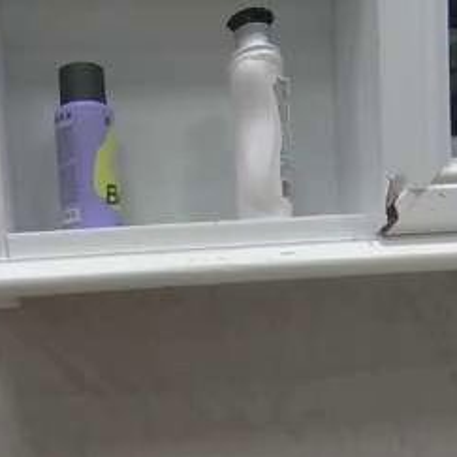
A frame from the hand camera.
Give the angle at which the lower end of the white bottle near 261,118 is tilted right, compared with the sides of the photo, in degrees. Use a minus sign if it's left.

3

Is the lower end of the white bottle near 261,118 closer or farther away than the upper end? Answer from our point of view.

Closer

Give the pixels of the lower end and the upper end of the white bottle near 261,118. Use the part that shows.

266,218 and 255,7

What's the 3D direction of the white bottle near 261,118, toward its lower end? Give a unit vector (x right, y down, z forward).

x=0.07, y=0.97, z=-0.22

